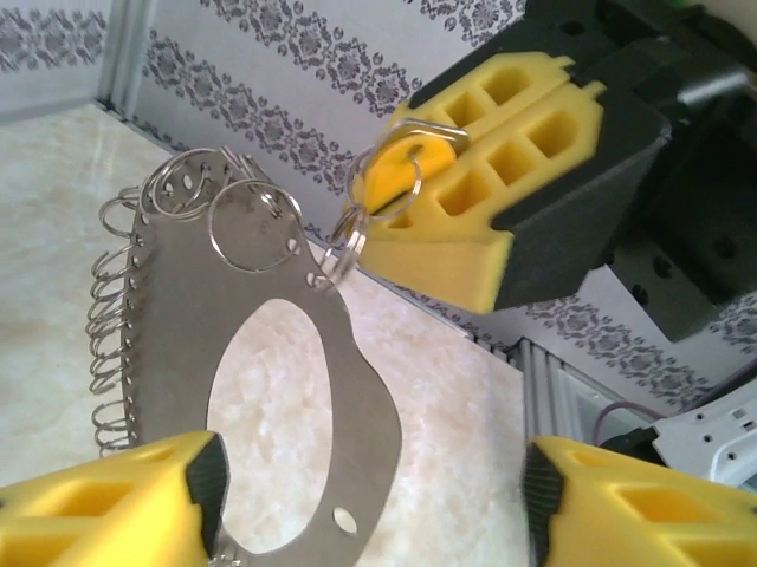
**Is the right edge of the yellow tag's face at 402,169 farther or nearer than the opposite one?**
farther

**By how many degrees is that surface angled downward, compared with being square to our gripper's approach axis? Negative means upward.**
22

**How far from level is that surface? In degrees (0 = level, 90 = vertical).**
90°

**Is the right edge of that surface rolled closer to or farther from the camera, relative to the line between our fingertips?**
farther from the camera

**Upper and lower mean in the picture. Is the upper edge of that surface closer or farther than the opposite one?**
closer

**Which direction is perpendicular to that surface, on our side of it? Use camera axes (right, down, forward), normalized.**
[0.31, 0.70, -0.64]

